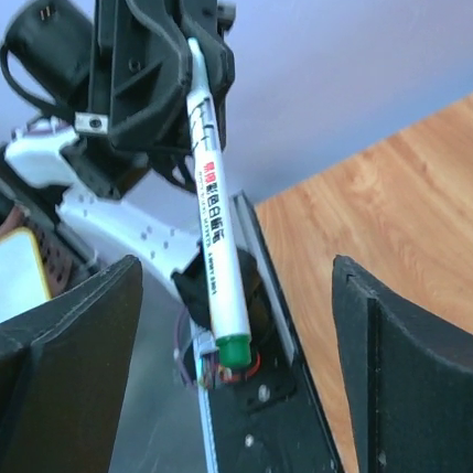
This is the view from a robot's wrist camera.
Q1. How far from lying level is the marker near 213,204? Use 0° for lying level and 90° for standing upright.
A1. 24 deg.

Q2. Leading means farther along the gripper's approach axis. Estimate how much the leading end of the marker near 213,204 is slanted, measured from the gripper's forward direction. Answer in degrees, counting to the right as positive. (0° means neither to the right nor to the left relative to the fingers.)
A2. -9

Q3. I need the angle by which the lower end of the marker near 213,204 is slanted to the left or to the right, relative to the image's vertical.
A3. Right by 8 deg.

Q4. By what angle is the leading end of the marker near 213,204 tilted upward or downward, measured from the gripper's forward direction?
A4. Up by 12 deg.

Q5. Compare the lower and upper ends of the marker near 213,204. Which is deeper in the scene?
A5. Upper.

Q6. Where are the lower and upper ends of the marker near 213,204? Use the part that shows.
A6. 235,369 and 191,38

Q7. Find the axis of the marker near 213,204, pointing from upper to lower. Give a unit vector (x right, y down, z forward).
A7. [0.14, 0.90, -0.42]

